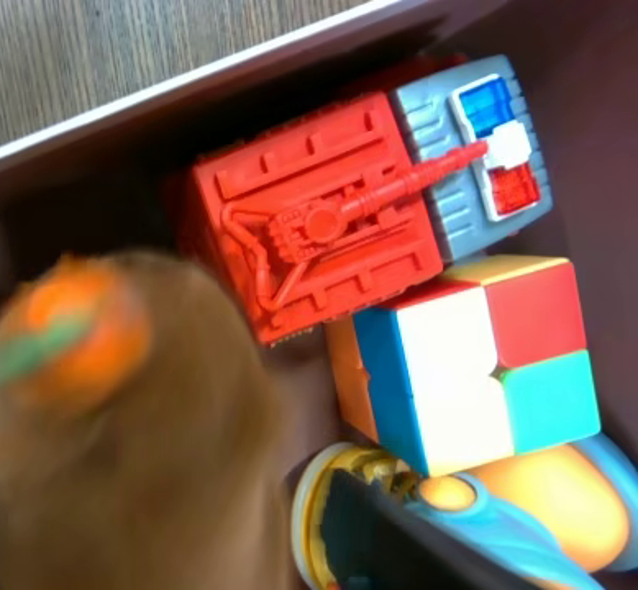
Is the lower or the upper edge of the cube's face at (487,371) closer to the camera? upper
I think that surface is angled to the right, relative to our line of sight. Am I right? yes
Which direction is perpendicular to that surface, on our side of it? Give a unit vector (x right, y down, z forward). (0.38, 0.16, -0.91)
